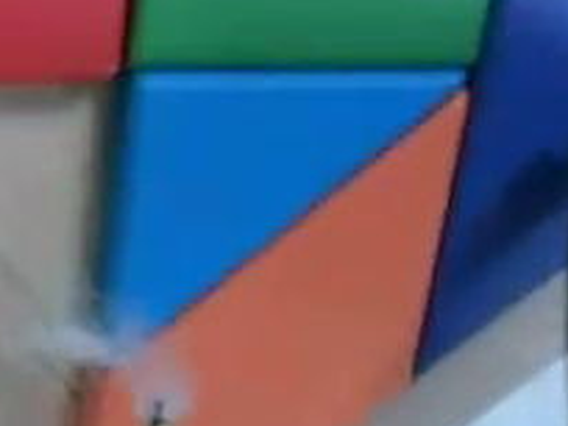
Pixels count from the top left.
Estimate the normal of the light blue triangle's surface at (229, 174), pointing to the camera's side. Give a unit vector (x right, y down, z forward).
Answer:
x=0.32, y=0.36, z=-0.87
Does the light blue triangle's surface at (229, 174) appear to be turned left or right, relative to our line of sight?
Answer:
Right
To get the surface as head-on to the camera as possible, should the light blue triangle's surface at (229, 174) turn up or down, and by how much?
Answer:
Turn it 20 degrees up
